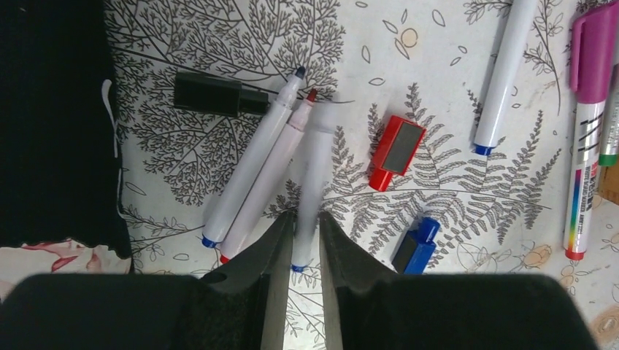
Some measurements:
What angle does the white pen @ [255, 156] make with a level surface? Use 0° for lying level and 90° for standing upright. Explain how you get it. Ends: upper [303, 67]; lower [206, 246]
Axis, lower to upper (right, down, forward): x=0.50, y=-0.83, z=-0.23
Up: x=0.18, y=0.38, z=-0.91
Result: 1°
